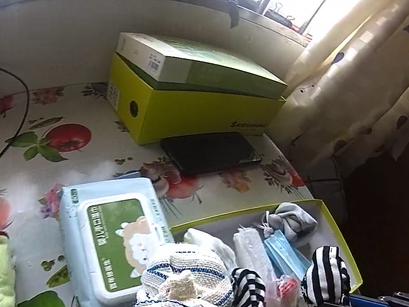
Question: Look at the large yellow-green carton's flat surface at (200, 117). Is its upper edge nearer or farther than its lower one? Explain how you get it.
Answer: Normal (right, down, forward): x=0.49, y=0.70, z=-0.51
Result: nearer

